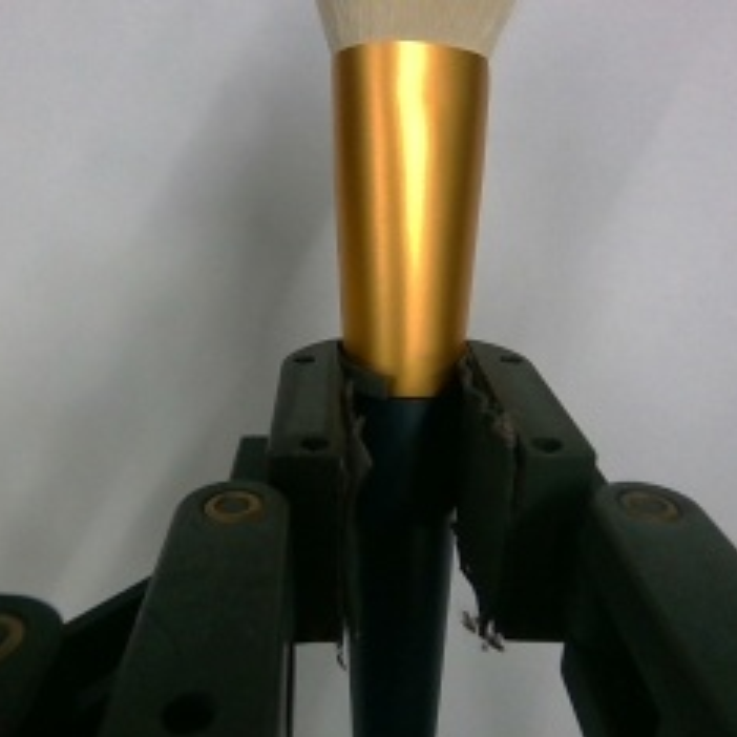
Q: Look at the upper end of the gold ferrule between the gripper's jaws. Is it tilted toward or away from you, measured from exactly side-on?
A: Toward me
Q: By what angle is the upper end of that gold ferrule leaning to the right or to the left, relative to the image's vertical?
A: 2° to the right
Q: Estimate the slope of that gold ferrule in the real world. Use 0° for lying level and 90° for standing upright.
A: 26°
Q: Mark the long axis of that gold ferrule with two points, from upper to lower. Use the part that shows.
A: (413, 41) and (404, 395)
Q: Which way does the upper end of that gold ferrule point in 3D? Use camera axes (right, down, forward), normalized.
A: x=0.01, y=-0.93, z=-0.37
